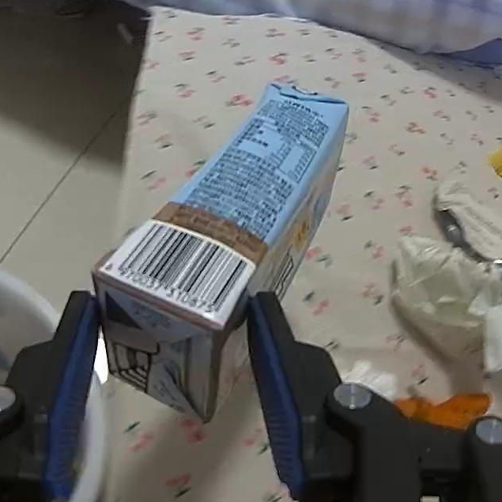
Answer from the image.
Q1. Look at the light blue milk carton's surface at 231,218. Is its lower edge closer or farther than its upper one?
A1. Closer

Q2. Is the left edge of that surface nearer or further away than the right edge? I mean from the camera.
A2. Nearer

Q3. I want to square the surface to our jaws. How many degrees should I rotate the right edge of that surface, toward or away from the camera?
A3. Turn it toward the camera by 4°

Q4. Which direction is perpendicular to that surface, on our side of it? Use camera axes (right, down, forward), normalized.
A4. [0.19, -0.62, -0.76]

